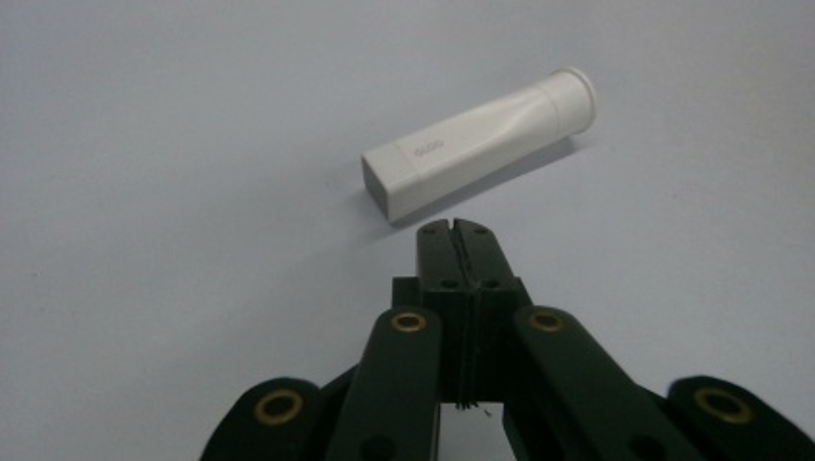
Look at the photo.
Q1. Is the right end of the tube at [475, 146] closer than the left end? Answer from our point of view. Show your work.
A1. Ends: right [594, 93]; left [369, 193]
Axis, left to right (right, down, forward): x=0.87, y=-0.42, z=0.25
Result: no

